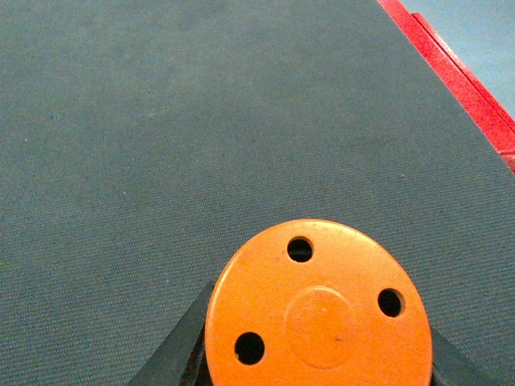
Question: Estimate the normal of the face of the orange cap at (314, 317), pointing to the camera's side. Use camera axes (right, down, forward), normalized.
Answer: [0.00, -0.39, -0.92]

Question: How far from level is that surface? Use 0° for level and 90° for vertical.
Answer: 13 deg.

